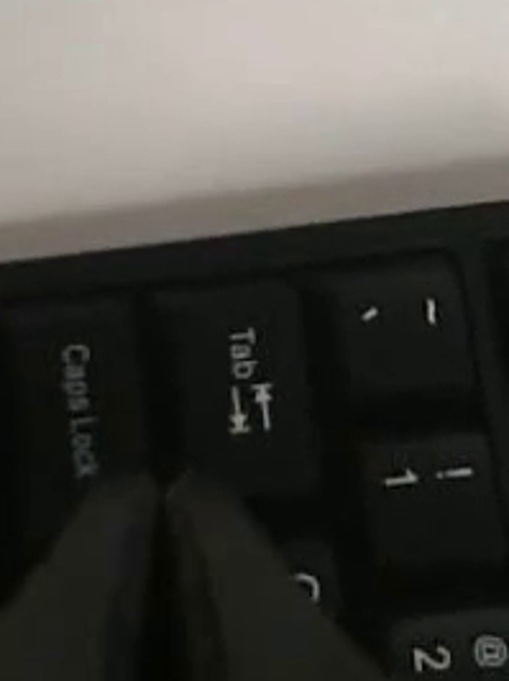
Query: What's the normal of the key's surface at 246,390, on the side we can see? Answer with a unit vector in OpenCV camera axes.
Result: x=0.07, y=-0.19, z=-0.98
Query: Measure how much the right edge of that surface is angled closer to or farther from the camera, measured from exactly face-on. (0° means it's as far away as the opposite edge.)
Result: farther from the camera by 4 degrees
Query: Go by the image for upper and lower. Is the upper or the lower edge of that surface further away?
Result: the upper edge
